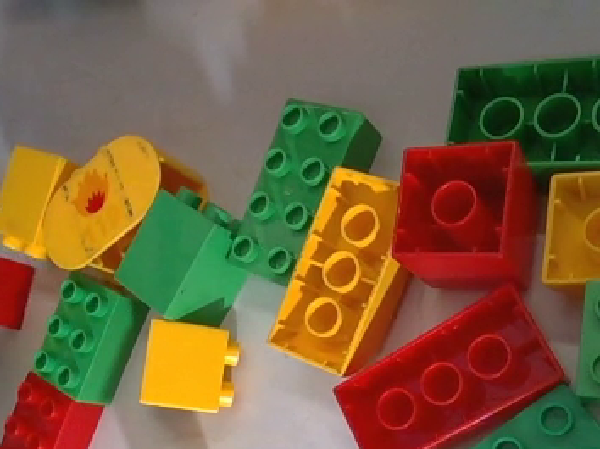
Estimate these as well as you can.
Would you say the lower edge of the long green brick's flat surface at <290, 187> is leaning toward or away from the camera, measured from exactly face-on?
Toward.

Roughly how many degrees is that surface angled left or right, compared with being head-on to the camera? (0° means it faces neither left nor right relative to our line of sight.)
Left by 32°.

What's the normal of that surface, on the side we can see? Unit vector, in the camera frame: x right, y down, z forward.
(-0.48, -0.32, -0.82)

